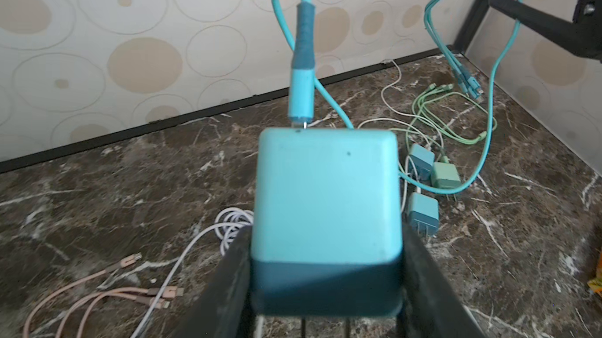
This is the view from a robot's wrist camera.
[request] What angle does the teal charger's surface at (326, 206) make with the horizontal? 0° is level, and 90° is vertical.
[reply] 35 deg
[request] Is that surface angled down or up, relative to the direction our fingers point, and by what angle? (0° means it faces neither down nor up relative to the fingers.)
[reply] Up by 40 deg
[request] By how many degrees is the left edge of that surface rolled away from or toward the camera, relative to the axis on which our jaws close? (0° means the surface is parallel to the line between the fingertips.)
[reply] 0 deg
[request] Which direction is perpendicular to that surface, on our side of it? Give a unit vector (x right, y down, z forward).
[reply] x=-0.07, y=0.06, z=-1.00
